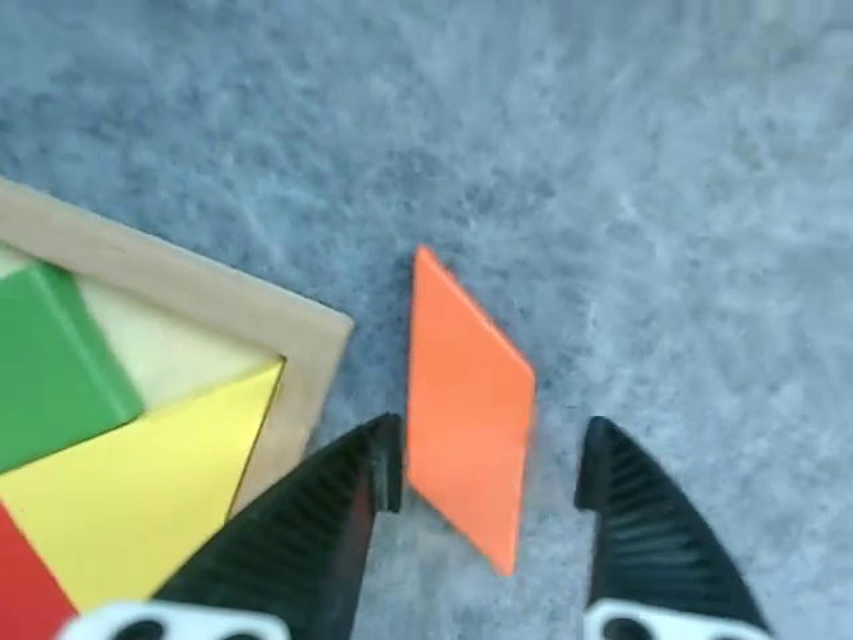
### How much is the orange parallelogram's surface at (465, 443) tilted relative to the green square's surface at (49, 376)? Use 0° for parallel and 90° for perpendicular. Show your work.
Normal (right, down, forward): (-0.03, 0.35, -0.94)
Other normal: (-0.05, 0.27, -0.96)
Result: 5°

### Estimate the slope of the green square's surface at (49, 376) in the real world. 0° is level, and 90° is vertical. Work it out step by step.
Normal (right, down, forward): (-0.05, 0.27, -0.96)
Up: (-0.04, 0.28, -0.96)
Result: 1°

